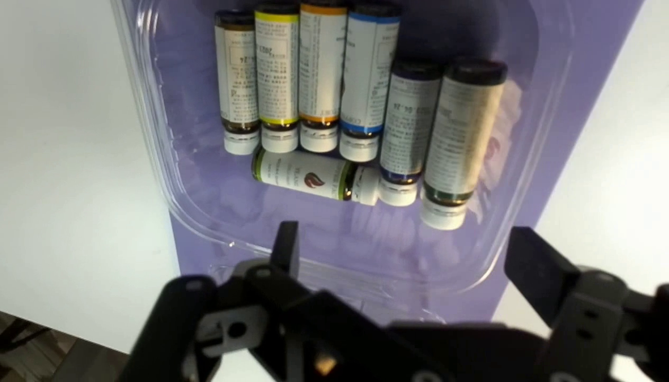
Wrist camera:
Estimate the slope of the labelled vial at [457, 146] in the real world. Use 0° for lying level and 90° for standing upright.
1 degree
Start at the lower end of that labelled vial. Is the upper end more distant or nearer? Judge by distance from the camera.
Nearer
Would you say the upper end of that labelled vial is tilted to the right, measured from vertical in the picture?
Yep
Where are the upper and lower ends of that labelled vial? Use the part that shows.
[479, 58] and [436, 228]
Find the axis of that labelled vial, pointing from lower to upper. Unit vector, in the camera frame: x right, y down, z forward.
(0.05, -0.83, -0.55)
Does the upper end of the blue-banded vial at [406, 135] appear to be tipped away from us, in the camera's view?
Nope
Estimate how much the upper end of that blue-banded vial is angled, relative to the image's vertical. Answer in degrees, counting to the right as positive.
8
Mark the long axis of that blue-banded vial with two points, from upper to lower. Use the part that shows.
[417, 60] and [396, 206]
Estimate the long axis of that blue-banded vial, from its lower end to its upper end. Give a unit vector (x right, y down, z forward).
(0.03, -0.85, -0.53)
